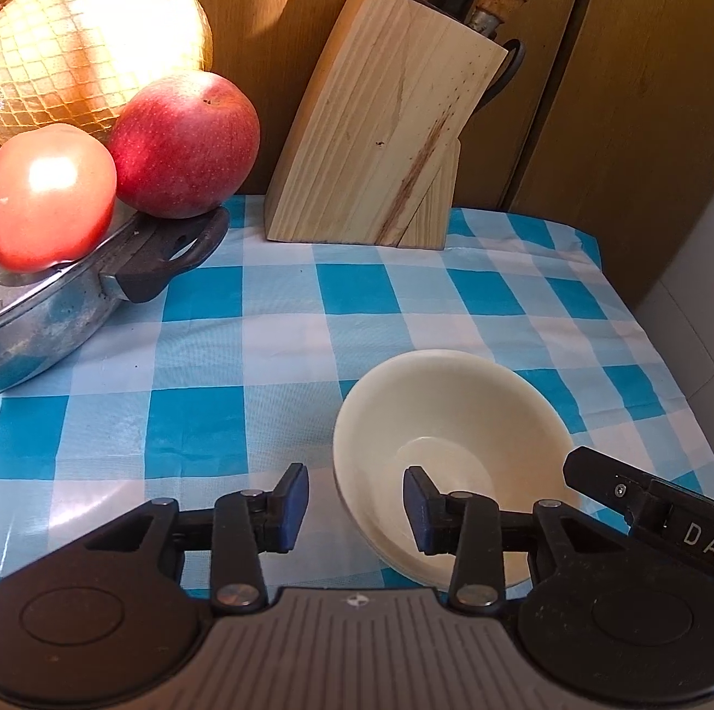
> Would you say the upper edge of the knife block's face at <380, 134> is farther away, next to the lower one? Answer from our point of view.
nope
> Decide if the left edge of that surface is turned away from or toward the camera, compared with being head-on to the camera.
toward
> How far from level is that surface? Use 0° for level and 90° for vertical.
89°
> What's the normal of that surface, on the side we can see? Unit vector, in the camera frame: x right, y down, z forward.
(0.17, 0.76, -0.63)
